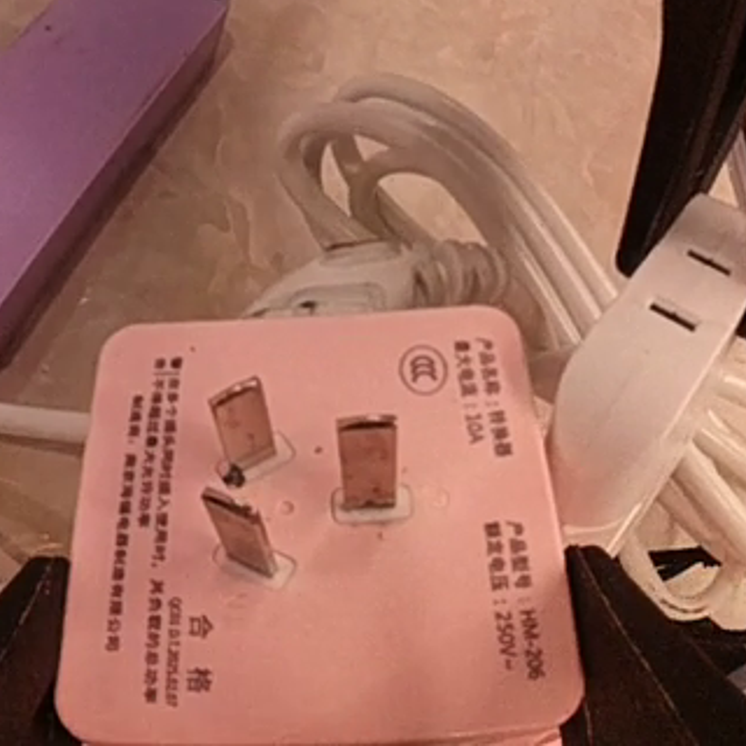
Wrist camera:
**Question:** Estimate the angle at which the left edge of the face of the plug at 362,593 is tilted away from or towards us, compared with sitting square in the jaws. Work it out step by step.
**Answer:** Normal (right, down, forward): [0.01, -0.56, -0.83]
Line between the fingertips: [1.00, -0.03, 0.07]
Result: 2° away

